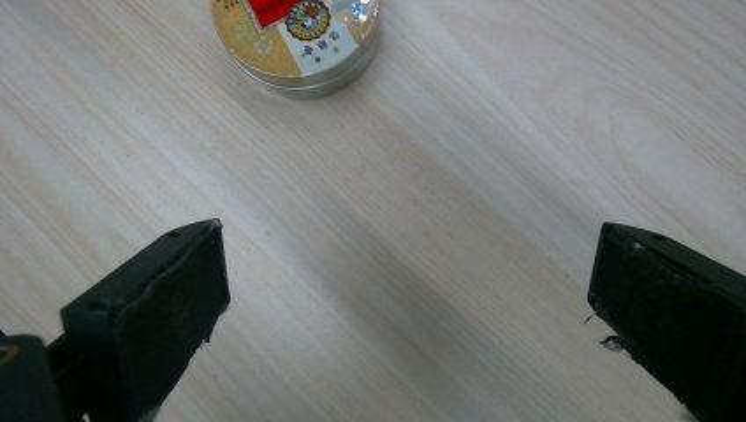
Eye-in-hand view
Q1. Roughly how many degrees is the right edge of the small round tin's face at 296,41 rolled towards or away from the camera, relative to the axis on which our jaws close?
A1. 3° towards the camera

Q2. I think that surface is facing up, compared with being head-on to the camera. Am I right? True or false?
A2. true

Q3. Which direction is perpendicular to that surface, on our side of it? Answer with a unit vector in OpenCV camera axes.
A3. [-0.04, -0.10, -0.99]

